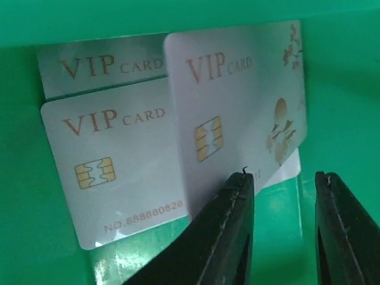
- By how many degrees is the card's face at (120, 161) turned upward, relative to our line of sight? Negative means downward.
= -21
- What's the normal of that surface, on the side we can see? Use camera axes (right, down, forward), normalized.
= [0.19, 0.32, -0.93]
